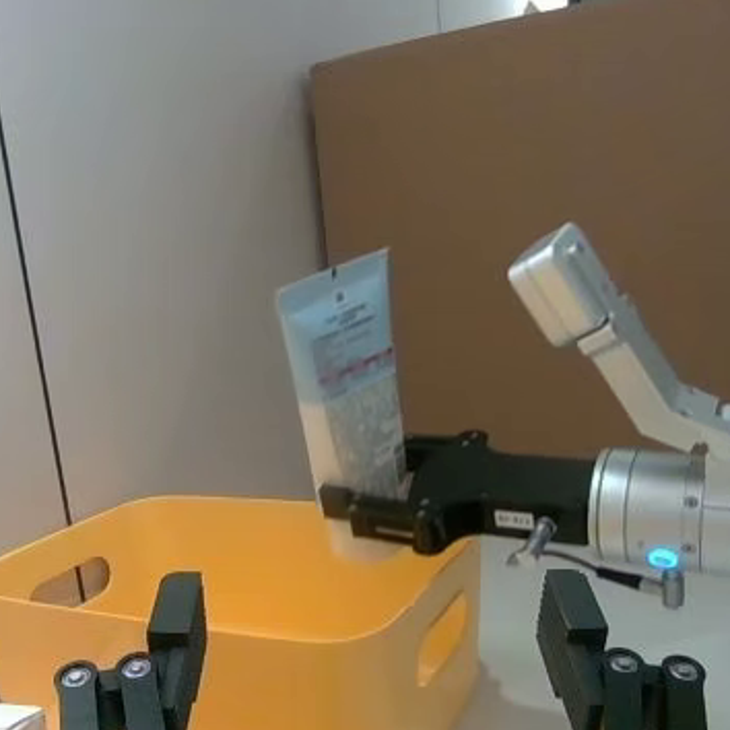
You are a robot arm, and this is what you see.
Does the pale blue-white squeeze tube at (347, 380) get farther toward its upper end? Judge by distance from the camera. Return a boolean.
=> false
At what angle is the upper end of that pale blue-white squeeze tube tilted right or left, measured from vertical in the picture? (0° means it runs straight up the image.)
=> left by 7°
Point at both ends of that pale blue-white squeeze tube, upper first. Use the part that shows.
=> (332, 255) and (361, 502)
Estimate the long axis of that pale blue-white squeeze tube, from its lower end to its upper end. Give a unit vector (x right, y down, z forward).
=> (-0.10, -0.96, -0.26)
